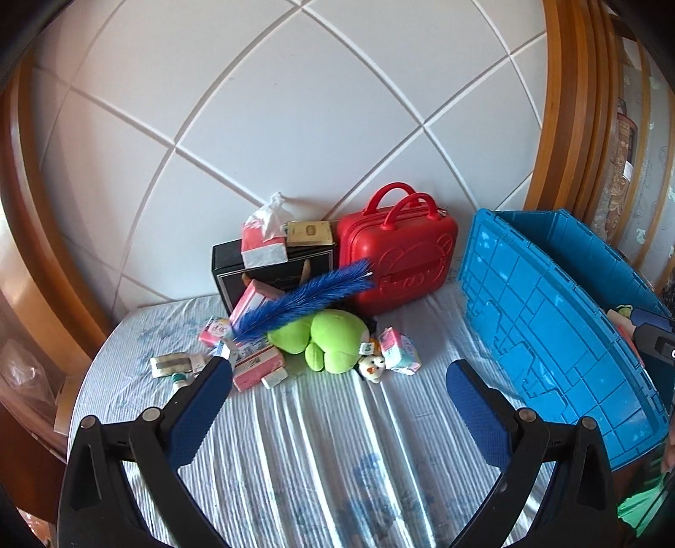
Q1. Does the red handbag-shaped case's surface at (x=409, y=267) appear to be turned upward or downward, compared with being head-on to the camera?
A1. Downward

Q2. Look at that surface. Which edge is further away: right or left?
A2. The right edge

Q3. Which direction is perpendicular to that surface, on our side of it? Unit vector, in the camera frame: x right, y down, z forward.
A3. x=0.45, y=0.52, z=-0.73

